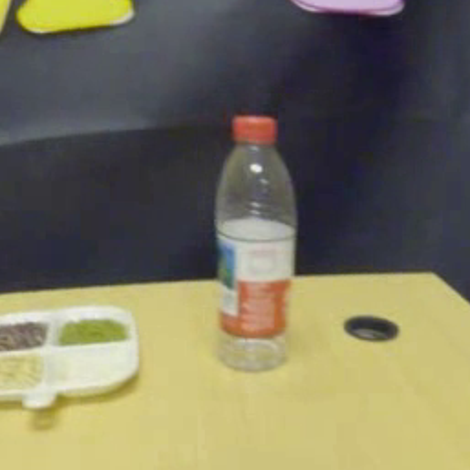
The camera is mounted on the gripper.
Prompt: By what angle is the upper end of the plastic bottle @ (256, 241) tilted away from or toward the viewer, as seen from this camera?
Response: Toward the viewer by 12 degrees

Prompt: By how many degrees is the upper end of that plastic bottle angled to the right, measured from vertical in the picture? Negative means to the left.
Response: 1

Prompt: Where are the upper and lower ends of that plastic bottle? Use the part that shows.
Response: (253, 114) and (251, 369)

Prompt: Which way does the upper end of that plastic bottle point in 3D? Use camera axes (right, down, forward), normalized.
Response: (0.01, -0.98, -0.19)

